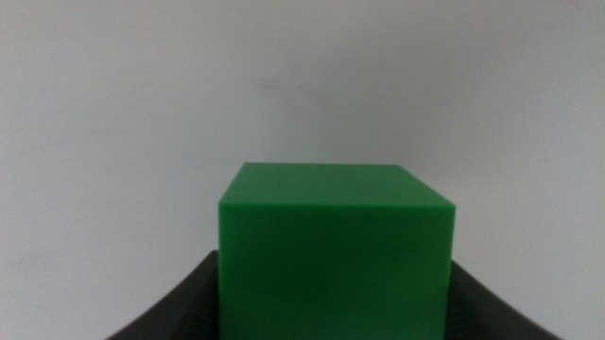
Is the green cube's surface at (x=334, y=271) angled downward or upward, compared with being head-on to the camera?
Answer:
Down.
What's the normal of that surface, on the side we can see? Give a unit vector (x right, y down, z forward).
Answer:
(0.02, 0.15, -0.99)
